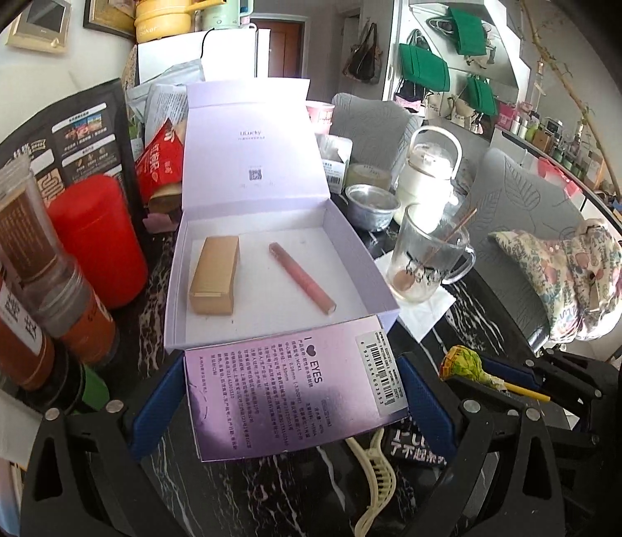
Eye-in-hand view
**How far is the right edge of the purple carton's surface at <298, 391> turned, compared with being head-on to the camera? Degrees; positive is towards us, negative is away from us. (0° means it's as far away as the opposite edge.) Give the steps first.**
Normal (right, down, forward): x=0.10, y=-0.54, z=-0.84
Result: -4

